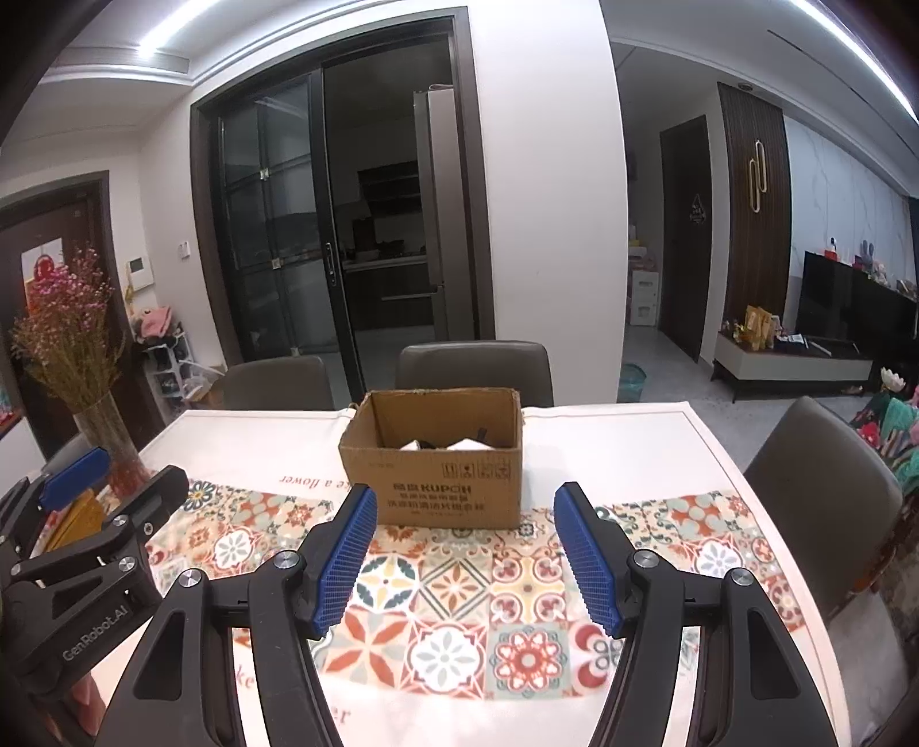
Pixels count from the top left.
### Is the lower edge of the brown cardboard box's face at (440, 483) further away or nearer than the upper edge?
Further away.

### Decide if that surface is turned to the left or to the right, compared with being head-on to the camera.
To the left.

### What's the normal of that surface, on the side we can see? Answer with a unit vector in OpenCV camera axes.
x=-0.11, y=0.46, z=-0.88

